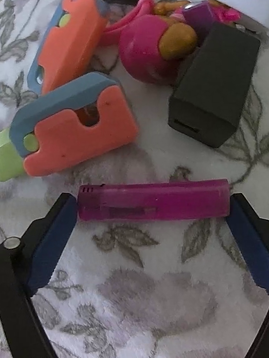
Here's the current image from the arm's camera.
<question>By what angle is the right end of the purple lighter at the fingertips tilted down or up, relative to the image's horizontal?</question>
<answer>up by 1°</answer>
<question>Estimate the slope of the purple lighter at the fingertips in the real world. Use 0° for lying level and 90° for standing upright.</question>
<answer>1°</answer>
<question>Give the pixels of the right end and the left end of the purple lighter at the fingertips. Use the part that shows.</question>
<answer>column 230, row 198 and column 77, row 201</answer>
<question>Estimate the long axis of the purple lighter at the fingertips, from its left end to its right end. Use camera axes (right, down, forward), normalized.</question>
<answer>x=0.98, y=-0.02, z=-0.18</answer>
